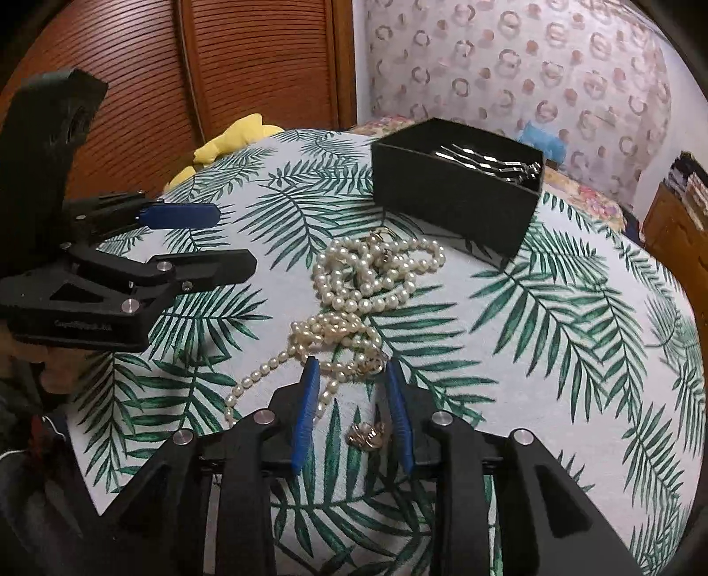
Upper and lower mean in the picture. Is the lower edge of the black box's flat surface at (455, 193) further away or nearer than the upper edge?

Further away.

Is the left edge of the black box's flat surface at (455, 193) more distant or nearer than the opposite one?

More distant.

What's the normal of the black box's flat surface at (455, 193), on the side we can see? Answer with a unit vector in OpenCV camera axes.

[-0.58, 0.65, -0.49]

